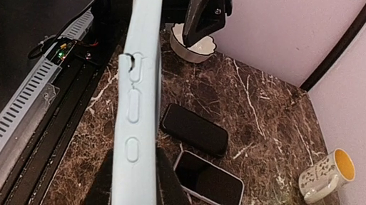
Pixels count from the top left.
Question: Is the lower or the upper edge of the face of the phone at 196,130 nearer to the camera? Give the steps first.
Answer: Normal (right, down, forward): x=0.45, y=-0.56, z=-0.69
Result: The lower edge.

